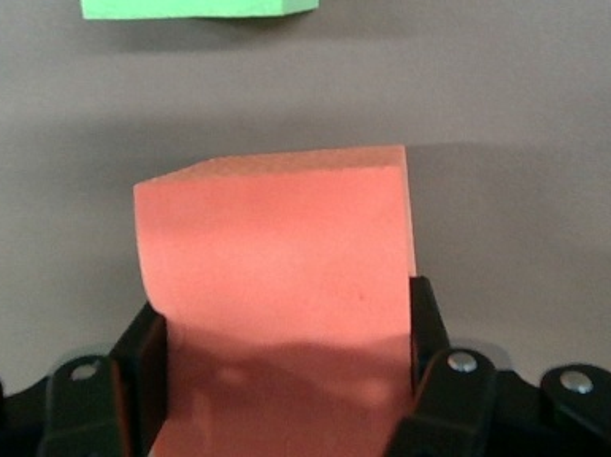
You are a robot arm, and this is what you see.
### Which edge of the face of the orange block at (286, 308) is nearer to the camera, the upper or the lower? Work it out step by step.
Normal (right, down, forward): x=-0.17, y=0.22, z=-0.96
Result: upper

